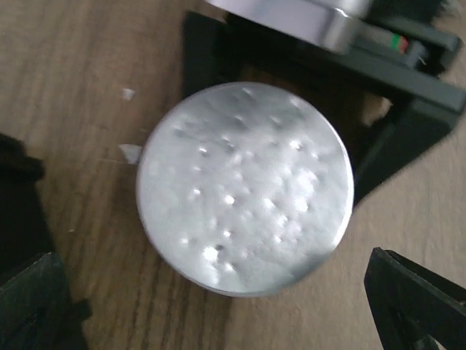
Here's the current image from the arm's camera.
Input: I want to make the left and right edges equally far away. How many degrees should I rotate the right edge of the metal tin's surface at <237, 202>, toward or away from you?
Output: turn it 3 degrees away from me
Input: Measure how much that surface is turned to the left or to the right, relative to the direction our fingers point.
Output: 9 degrees left
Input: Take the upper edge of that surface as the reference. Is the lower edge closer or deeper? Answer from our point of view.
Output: closer
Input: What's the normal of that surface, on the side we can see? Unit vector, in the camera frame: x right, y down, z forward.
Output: [-0.07, -0.26, -0.96]
